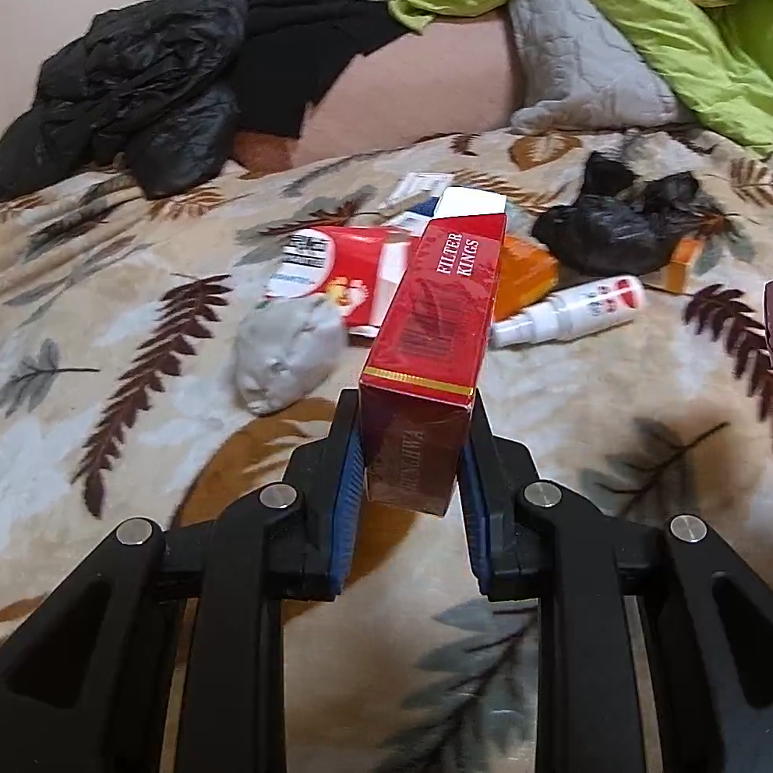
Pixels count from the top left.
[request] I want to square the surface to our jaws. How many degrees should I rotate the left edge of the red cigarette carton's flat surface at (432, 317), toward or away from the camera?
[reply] turn it away from the camera by 4°
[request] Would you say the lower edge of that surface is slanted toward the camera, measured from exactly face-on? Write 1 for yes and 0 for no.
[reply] 1
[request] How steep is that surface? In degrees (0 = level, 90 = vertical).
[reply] 11°
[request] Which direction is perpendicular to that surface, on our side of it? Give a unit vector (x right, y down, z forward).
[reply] [0.04, -0.62, -0.79]
